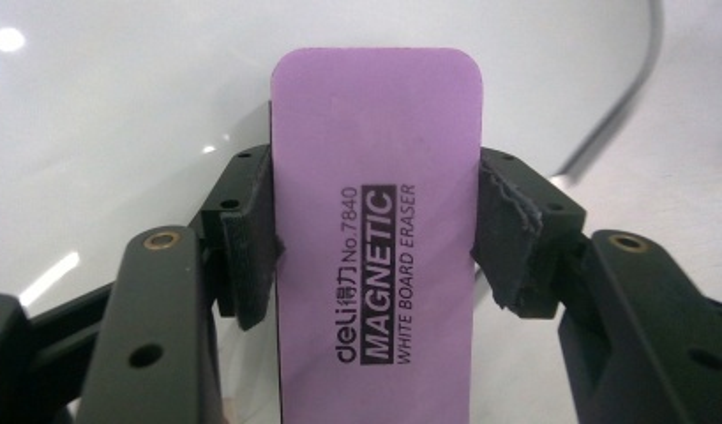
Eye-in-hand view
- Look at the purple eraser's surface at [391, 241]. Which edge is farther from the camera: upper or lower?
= lower
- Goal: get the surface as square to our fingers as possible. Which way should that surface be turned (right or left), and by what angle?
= turn it 2° left
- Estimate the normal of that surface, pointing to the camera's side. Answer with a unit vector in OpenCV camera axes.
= (0.06, 0.18, -0.98)
